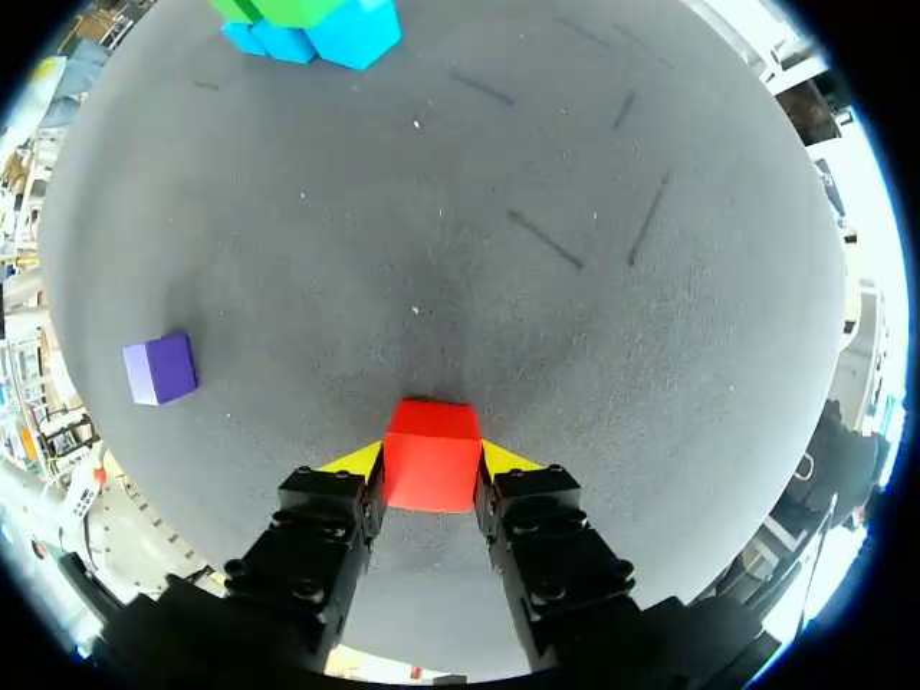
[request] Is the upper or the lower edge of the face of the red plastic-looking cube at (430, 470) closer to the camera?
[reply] upper
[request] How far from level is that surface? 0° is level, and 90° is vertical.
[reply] 1°
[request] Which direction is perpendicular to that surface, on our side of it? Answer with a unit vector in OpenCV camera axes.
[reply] x=0.00, y=0.16, z=-0.99
